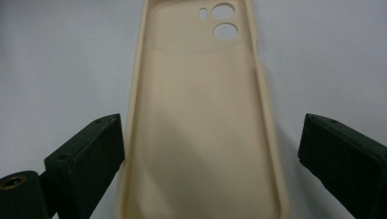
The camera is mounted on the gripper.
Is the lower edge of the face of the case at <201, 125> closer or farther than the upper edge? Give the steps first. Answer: Normal (right, down, forward): x=-0.10, y=-0.41, z=-0.91
Result: closer
